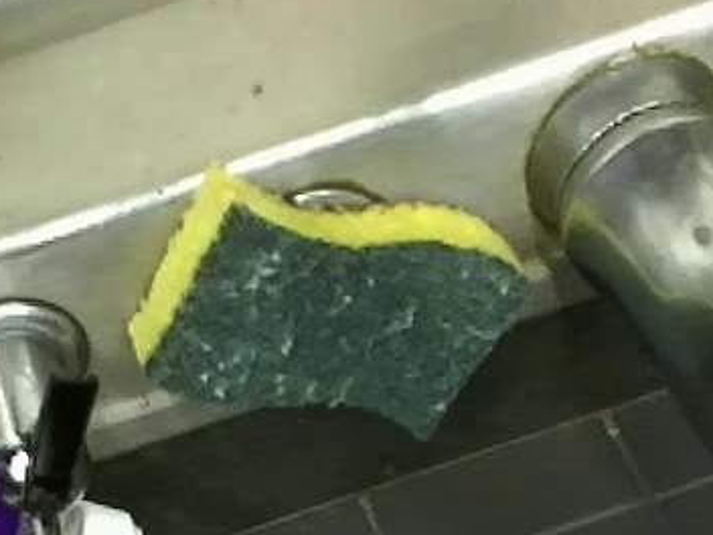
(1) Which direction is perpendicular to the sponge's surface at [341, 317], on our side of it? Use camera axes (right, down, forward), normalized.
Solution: [0.26, 0.62, -0.74]
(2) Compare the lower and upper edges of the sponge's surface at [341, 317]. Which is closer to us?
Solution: Upper
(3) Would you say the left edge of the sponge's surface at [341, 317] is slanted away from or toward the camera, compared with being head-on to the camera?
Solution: Toward
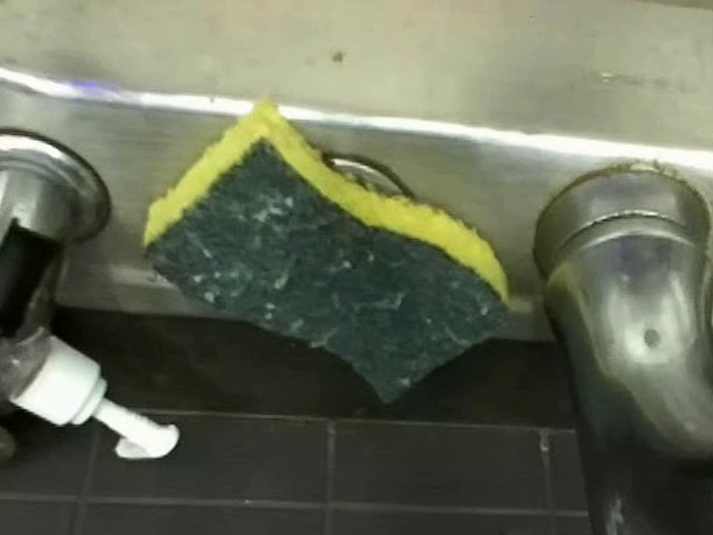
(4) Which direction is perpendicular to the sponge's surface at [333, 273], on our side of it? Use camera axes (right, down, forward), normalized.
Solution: [-0.07, 0.71, -0.70]
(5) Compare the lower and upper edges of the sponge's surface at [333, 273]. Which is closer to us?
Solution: Upper
